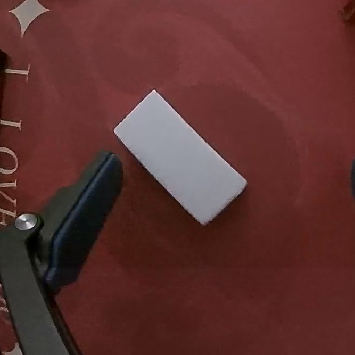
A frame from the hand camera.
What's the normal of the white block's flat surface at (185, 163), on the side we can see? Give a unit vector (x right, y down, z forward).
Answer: x=-0.21, y=0.04, z=-0.98
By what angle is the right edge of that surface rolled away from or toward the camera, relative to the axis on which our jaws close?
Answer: 2° toward the camera.
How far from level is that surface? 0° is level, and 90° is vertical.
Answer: 2°.
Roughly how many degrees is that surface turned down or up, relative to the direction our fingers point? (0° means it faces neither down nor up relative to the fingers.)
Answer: 32° up.
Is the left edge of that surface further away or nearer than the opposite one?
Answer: Further away.
